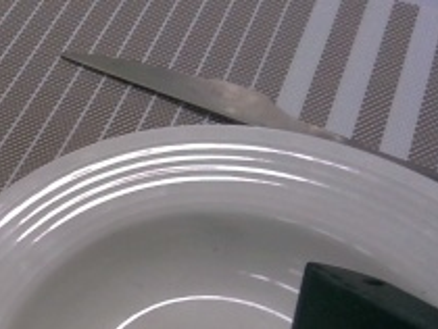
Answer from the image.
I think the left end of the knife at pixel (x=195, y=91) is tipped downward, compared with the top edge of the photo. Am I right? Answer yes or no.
no

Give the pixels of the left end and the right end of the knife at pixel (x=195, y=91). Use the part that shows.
(x=64, y=51) and (x=344, y=138)

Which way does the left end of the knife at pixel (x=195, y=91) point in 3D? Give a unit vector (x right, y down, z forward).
x=-0.92, y=-0.37, z=-0.10

